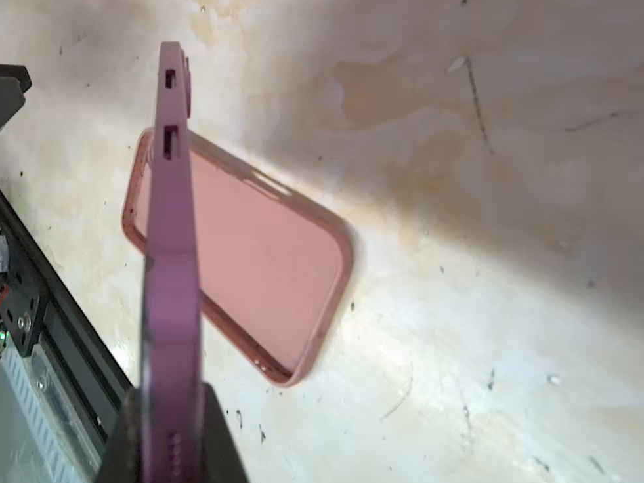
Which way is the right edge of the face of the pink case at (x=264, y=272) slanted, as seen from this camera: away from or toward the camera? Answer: Toward the camera.
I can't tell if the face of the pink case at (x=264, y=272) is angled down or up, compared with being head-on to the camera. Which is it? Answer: Down.
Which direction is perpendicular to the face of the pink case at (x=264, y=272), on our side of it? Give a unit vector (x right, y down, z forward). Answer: (-0.51, 0.08, -0.86)
